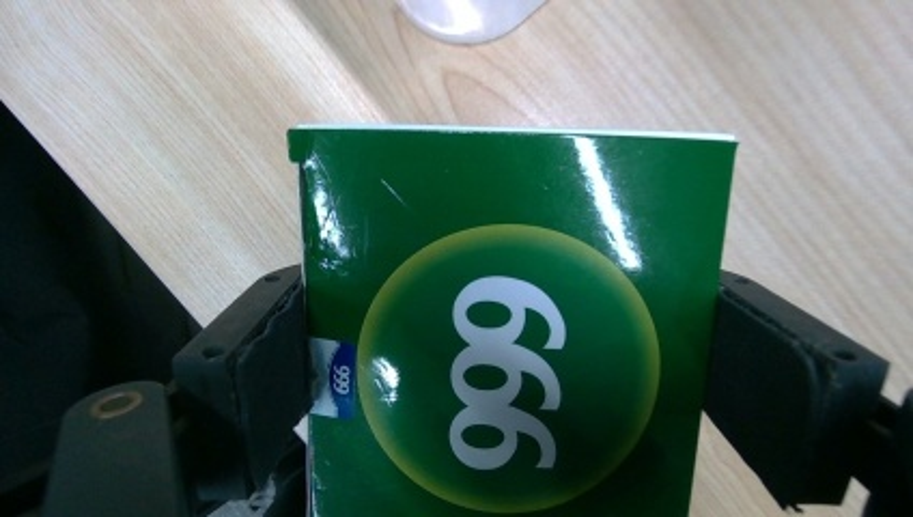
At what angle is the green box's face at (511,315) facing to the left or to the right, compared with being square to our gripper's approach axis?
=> 4 degrees left
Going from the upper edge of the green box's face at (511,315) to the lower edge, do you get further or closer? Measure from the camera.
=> Further
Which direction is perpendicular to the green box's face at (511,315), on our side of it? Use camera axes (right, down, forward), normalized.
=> (-0.05, 0.16, -0.99)
